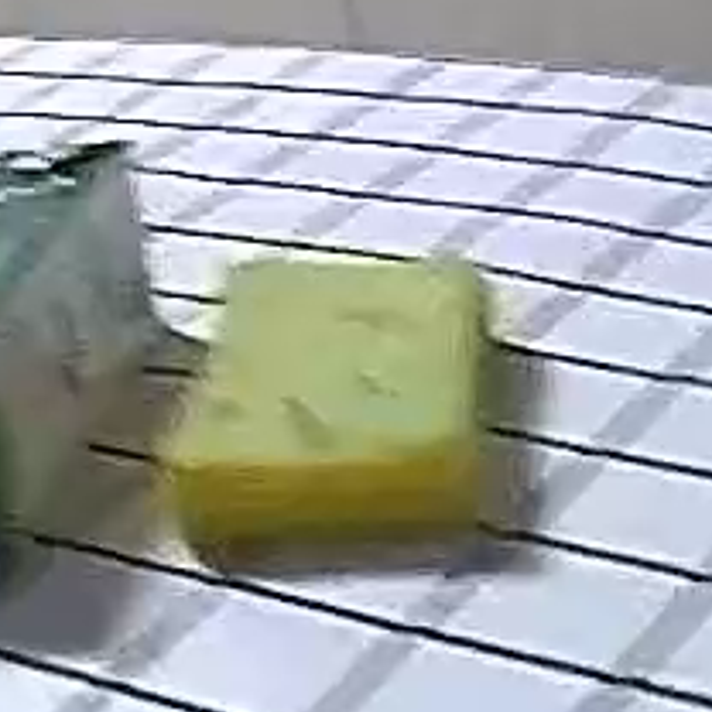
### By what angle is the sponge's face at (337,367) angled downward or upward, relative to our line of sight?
63° upward

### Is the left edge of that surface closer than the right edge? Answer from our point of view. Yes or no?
No

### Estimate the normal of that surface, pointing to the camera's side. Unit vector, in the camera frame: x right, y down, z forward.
[-0.11, -0.89, -0.44]

